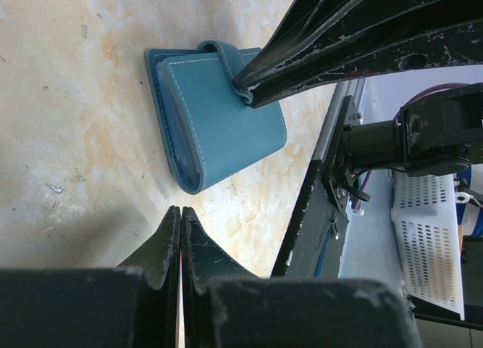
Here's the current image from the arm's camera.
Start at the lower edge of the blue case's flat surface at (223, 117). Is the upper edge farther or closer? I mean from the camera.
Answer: Farther.
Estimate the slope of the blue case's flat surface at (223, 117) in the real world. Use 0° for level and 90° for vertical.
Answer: 7°.
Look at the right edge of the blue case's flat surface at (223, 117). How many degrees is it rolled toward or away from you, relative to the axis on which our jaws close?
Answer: Away from me by 42°.
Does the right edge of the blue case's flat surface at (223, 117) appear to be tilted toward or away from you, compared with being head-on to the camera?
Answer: Away from me.
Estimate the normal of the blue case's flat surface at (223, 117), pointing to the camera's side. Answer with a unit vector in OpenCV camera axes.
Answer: x=0.79, y=-0.14, z=-0.59
